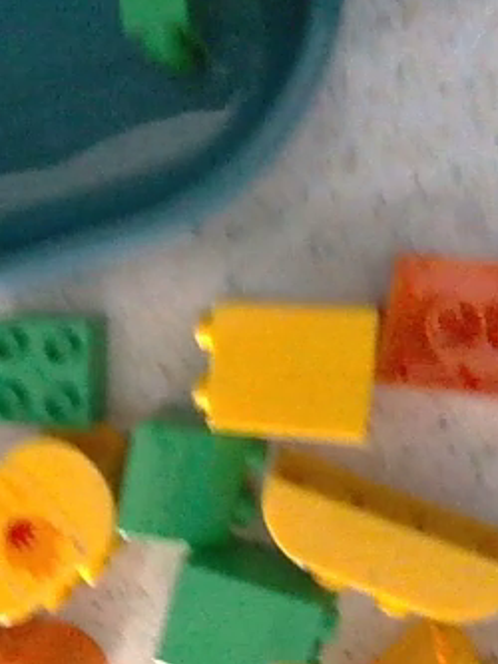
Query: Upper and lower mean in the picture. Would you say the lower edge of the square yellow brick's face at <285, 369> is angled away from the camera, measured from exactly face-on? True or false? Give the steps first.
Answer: Normal (right, down, forward): (-0.12, 0.12, -0.99)
Result: True
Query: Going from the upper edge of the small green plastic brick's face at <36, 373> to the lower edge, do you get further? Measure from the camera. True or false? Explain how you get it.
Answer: Normal (right, down, forward): (-0.07, 0.11, -0.99)
Result: True
